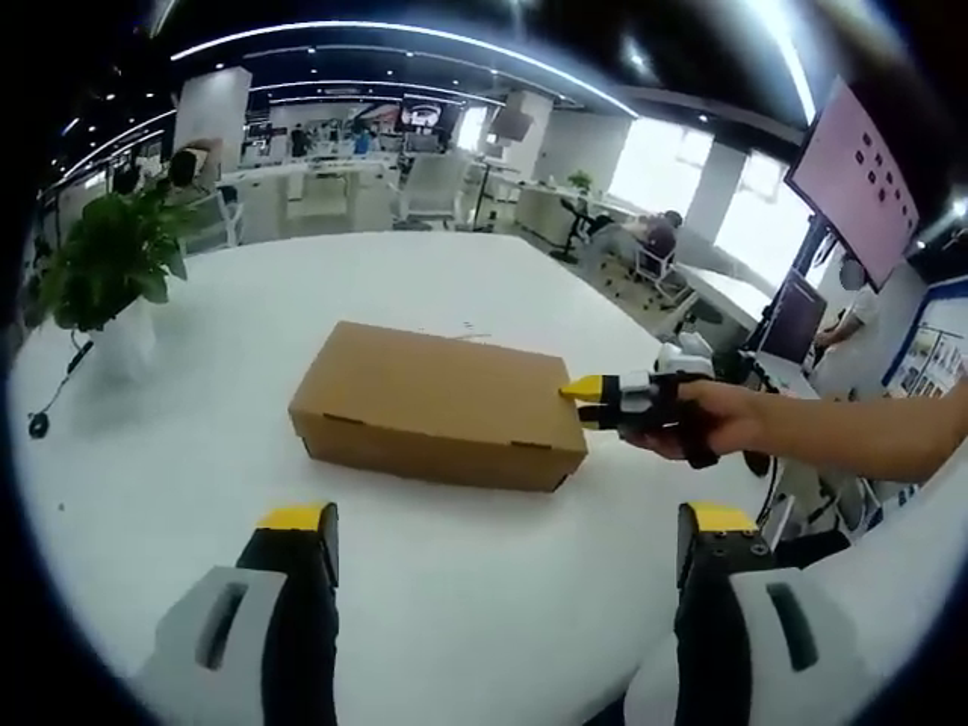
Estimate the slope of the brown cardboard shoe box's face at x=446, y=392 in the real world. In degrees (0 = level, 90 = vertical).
0 degrees
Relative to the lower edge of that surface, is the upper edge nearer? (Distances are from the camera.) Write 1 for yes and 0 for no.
0
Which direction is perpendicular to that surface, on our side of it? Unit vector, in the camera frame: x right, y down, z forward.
x=0.20, y=-0.76, z=-0.62
